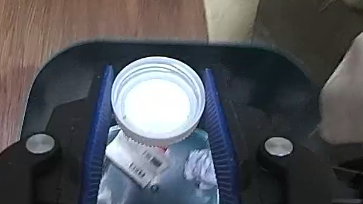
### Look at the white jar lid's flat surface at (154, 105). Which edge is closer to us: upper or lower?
lower

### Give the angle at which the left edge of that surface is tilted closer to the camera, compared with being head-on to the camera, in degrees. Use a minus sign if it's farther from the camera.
0

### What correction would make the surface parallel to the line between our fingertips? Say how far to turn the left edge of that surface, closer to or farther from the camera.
0 deg

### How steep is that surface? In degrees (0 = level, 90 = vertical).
10 deg

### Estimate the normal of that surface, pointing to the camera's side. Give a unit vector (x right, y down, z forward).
[0.06, -0.37, -0.93]

